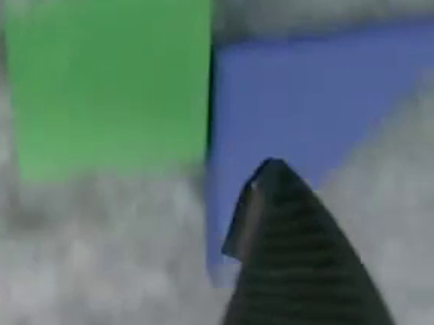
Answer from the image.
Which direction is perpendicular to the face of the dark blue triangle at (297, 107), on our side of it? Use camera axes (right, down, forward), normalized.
x=0.34, y=0.51, z=-0.79
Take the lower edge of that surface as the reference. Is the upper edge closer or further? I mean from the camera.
Closer
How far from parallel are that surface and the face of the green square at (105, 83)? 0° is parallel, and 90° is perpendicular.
2 deg
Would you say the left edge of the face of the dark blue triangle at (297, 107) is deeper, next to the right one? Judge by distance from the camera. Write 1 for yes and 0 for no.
0
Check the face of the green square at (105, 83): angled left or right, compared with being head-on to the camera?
Right
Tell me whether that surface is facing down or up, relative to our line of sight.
Down
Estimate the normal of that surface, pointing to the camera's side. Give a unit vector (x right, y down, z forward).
x=0.31, y=0.51, z=-0.80
